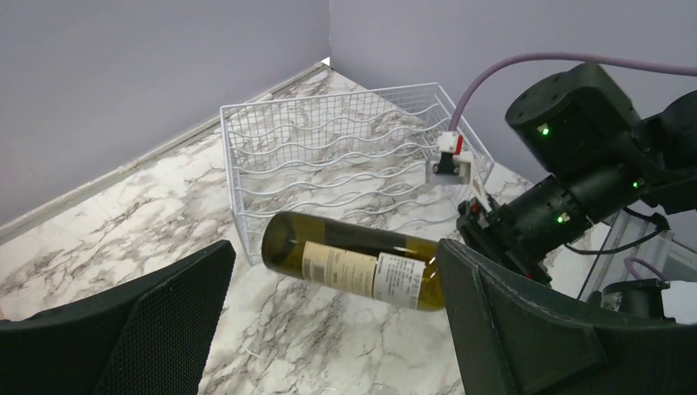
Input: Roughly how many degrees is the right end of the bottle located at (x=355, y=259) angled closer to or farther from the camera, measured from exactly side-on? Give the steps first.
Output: Ends: right (x=449, y=284); left (x=263, y=235)
Axis, left to right (right, down, forward): x=0.94, y=0.20, z=-0.29
Result: closer by 14°
